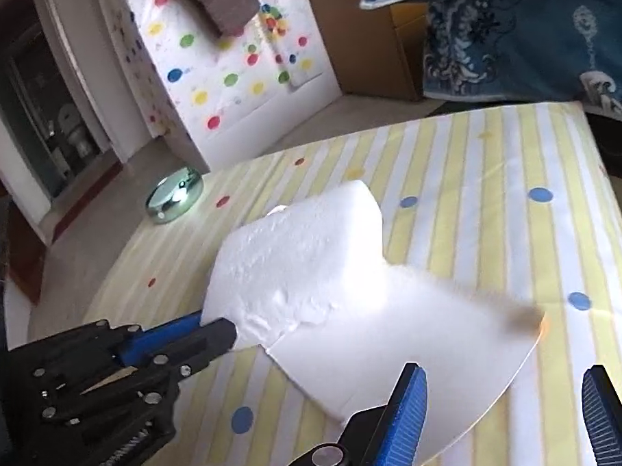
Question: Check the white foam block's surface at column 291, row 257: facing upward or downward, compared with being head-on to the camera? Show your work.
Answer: Normal (right, down, forward): (-0.47, -0.62, -0.63)
Result: Upward

